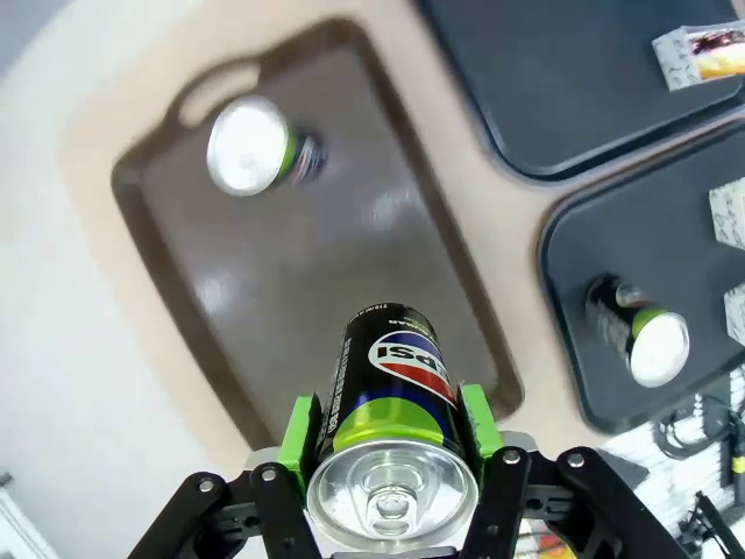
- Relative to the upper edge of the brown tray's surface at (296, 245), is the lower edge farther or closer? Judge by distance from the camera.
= farther
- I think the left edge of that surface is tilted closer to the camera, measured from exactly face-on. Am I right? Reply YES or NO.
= NO
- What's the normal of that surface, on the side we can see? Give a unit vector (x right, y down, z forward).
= x=-0.11, y=0.26, z=-0.96
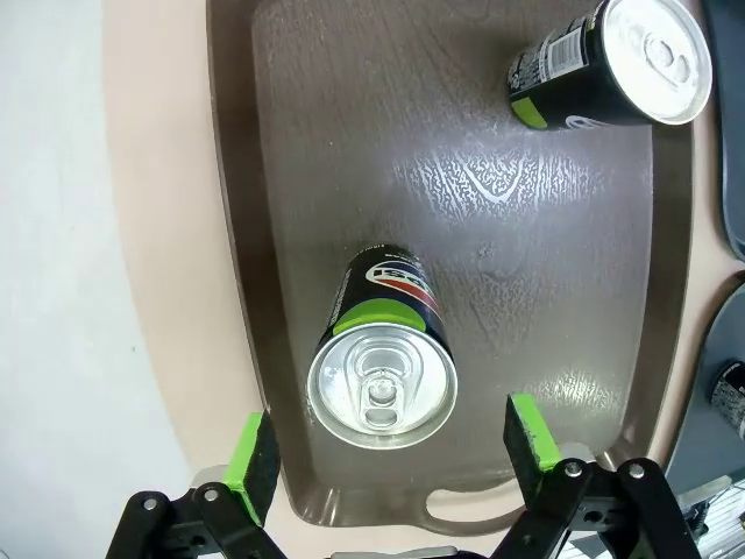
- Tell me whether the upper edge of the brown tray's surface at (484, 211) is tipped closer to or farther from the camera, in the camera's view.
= closer
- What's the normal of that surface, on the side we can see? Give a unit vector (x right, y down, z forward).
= x=0.00, y=0.29, z=-0.96
